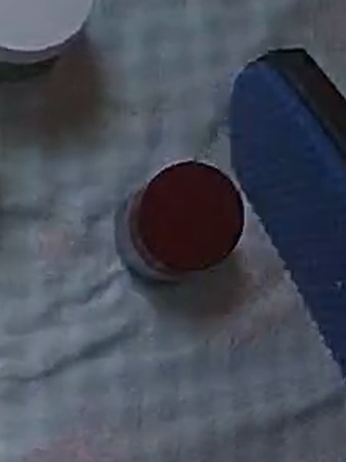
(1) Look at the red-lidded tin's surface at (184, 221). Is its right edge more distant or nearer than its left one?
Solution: more distant
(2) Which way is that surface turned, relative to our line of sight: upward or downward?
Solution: upward
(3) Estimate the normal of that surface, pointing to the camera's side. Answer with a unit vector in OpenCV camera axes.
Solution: x=0.25, y=-0.14, z=-0.96
